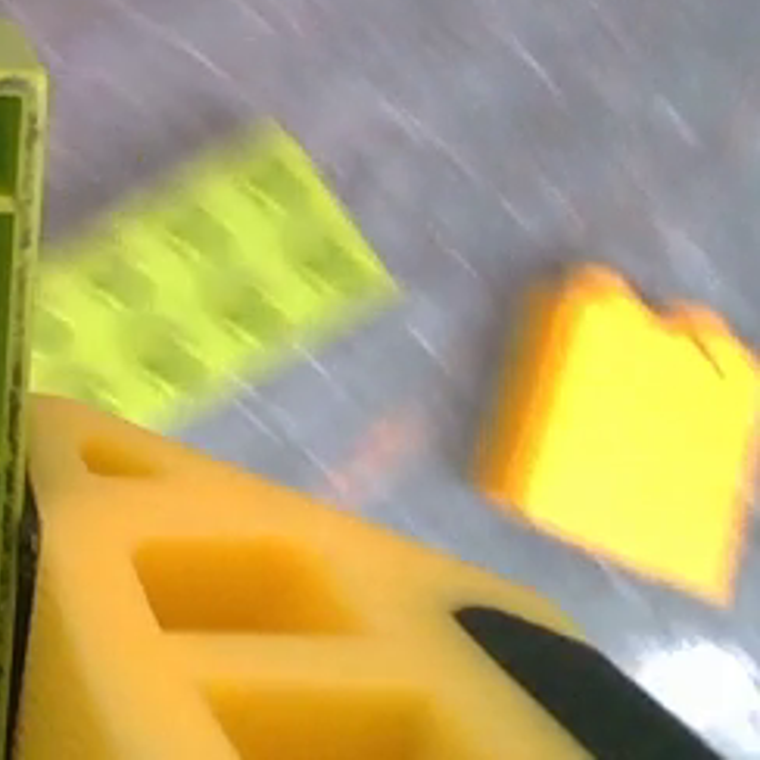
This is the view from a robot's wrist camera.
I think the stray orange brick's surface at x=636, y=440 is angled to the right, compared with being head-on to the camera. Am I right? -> Yes
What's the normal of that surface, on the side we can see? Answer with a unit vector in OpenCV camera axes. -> x=0.38, y=0.04, z=-0.93
